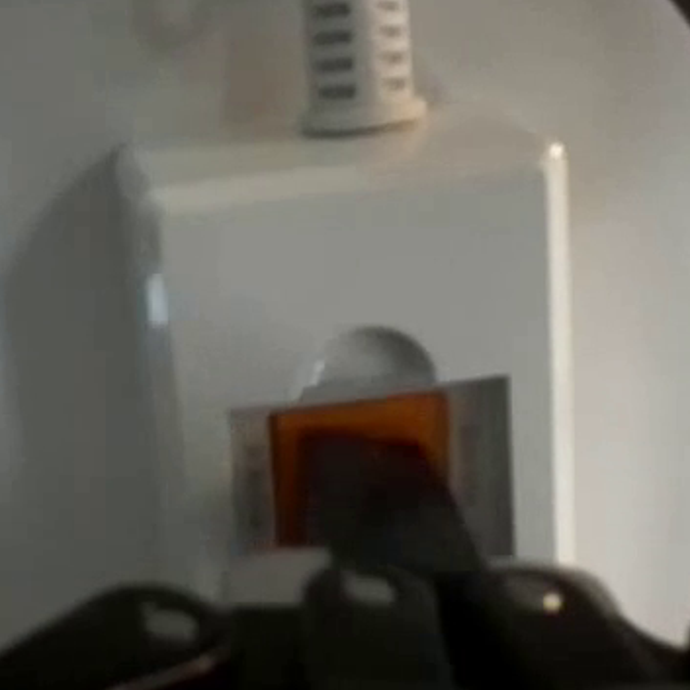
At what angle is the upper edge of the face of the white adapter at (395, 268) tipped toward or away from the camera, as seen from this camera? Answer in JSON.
{"direction": "toward", "degrees": 12}

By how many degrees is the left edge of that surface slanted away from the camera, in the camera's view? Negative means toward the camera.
-12

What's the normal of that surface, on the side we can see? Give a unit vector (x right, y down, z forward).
x=0.17, y=0.26, z=-0.95

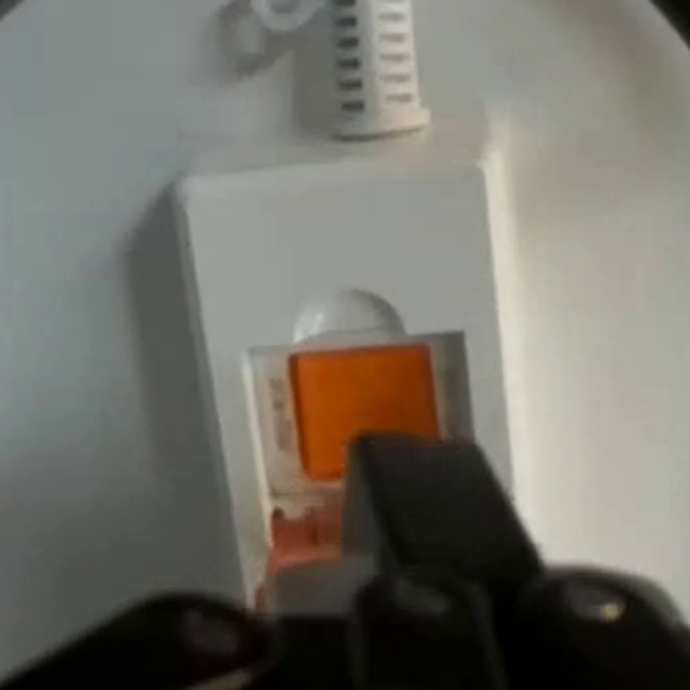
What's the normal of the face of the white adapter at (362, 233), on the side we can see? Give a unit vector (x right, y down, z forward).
x=-0.11, y=0.27, z=-0.96

